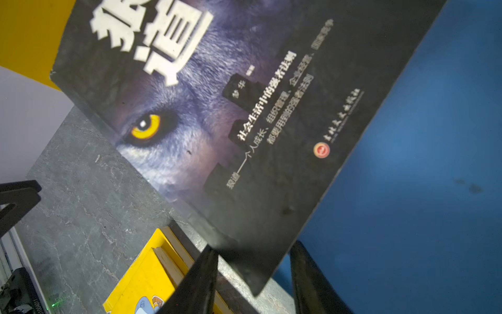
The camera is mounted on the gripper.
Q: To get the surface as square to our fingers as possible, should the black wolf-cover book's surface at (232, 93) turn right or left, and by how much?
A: Turn it right by 18°.
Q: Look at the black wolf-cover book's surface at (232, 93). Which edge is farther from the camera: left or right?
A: Left.
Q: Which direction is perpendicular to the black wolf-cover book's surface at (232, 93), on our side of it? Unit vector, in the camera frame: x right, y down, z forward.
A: [-0.28, -0.06, -0.96]
